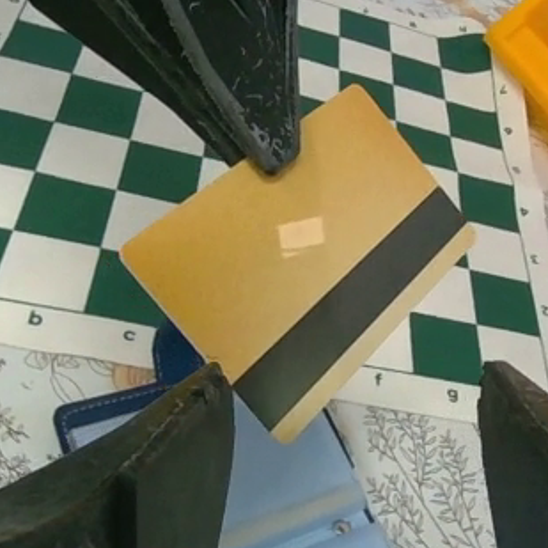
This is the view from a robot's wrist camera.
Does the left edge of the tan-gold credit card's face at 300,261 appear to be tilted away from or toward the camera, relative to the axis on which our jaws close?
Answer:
toward the camera
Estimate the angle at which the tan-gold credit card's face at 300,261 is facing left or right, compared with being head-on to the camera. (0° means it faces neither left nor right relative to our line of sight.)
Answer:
right by 29°
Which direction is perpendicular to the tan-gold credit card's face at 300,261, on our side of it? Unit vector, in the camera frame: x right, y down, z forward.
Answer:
[0.44, -0.21, -0.87]
